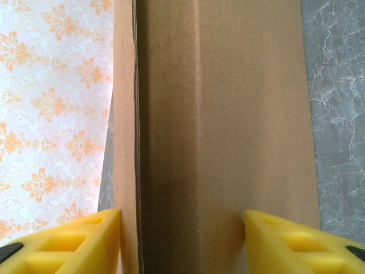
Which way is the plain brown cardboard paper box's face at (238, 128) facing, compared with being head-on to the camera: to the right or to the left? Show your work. Normal (right, down, forward): (0.71, -0.09, -0.70)
Result: to the right
